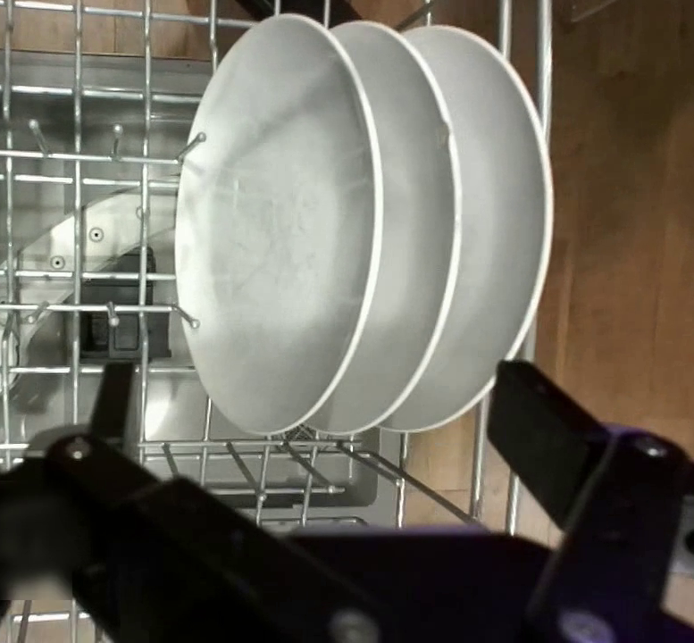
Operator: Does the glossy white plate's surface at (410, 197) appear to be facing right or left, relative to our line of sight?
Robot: left
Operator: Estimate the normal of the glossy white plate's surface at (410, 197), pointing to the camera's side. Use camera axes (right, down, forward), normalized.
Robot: [-0.80, 0.05, -0.60]
